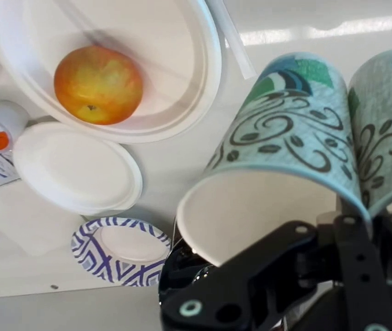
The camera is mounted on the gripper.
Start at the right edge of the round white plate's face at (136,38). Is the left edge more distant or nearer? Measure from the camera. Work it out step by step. Normal (right, down, forward): (-0.21, 0.60, -0.77)
Result: more distant
